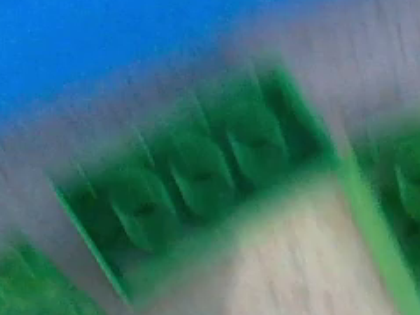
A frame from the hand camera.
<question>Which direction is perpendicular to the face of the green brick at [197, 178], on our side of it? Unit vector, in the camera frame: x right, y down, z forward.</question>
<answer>x=0.01, y=-0.31, z=-0.95</answer>
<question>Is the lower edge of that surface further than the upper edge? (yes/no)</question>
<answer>no</answer>
